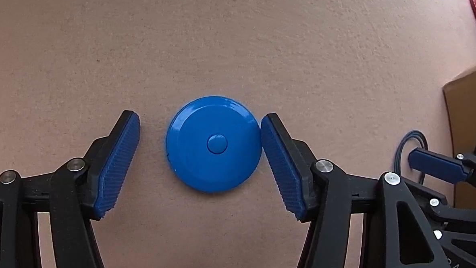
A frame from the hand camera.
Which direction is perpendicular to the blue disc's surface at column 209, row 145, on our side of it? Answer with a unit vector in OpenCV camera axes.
[0.27, -0.04, -0.96]
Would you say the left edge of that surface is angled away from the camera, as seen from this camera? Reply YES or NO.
NO
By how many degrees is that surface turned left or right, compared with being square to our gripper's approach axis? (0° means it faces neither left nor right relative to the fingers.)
8 degrees right
